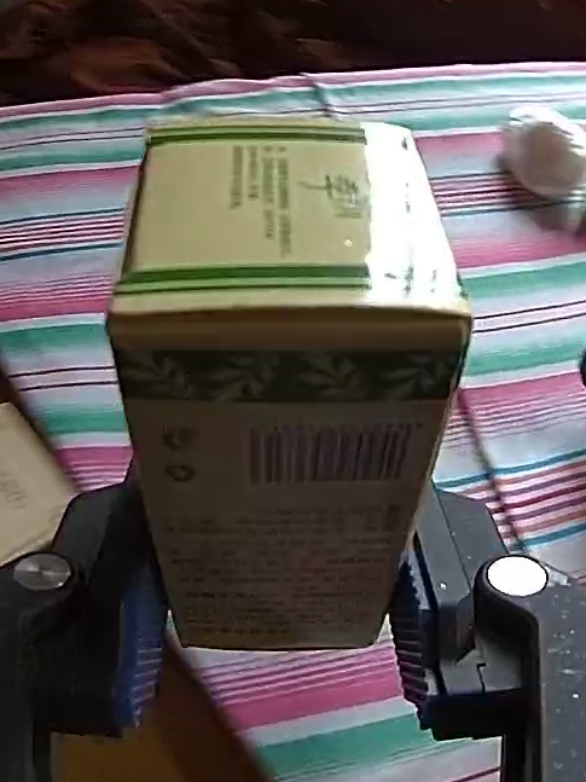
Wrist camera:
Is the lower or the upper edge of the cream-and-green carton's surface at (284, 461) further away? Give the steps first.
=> Normal (right, down, forward): [0.01, 0.74, -0.67]
Result: lower
